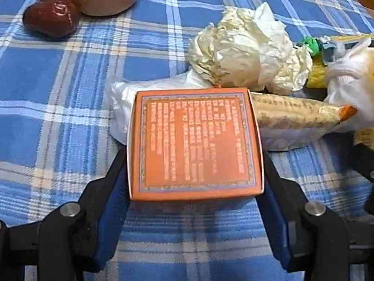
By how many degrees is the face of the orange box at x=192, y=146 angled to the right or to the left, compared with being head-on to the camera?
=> right by 4 deg
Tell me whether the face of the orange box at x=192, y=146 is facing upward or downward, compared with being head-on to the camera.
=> up
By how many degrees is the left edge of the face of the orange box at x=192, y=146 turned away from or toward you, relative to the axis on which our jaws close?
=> toward by 3 deg
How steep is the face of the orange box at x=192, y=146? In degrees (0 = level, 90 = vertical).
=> 11 deg
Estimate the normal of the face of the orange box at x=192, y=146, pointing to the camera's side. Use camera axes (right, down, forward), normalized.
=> (0.04, -0.40, -0.91)
